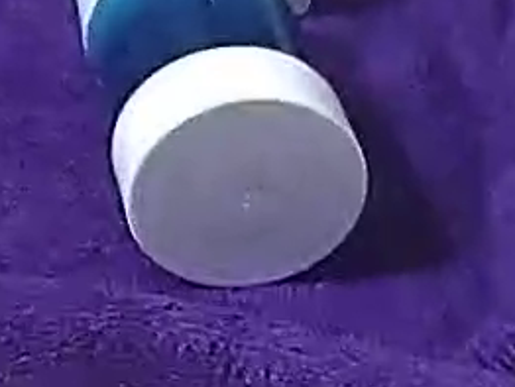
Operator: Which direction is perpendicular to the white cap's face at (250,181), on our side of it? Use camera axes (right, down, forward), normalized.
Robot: (0.22, 0.56, -0.80)
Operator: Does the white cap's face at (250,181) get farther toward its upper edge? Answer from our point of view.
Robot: no
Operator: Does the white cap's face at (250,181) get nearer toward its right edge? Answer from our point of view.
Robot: no
